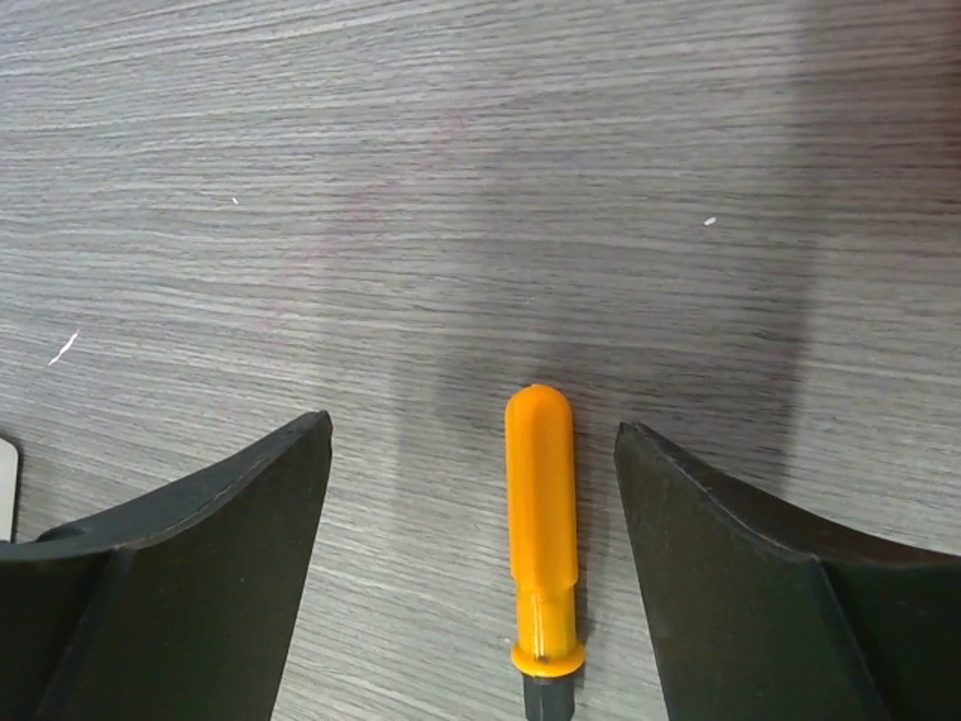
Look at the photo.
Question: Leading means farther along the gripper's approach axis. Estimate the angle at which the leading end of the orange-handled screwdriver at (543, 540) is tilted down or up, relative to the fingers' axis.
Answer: up by 42 degrees

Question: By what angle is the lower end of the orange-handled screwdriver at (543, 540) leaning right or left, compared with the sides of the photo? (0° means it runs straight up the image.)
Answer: right by 2 degrees

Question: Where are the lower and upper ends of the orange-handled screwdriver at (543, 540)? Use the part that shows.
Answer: (549, 720) and (538, 385)

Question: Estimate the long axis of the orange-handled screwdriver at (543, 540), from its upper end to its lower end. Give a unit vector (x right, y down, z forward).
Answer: [0.04, 1.00, 0.03]

